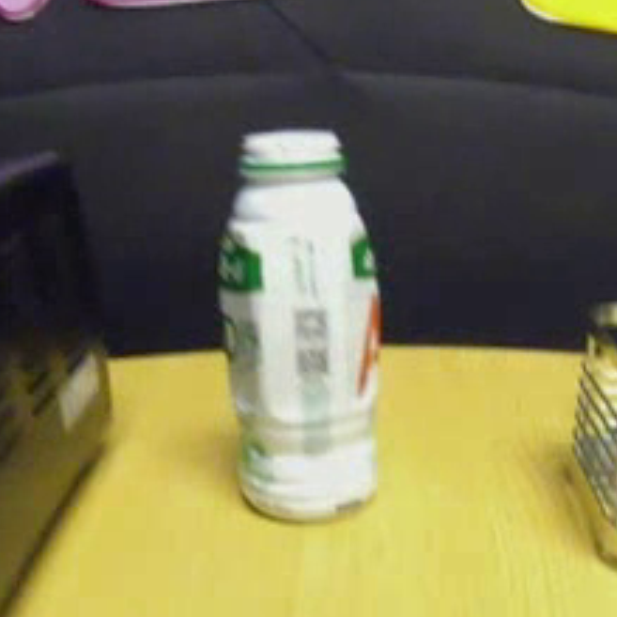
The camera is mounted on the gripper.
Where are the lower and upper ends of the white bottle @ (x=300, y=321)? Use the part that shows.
(x=309, y=518) and (x=294, y=130)
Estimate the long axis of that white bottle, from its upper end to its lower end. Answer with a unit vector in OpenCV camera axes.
[0.03, 0.98, 0.20]
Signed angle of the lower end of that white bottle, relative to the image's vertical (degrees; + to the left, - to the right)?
-2
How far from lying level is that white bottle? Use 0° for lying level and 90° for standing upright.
83°
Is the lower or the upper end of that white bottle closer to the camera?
upper
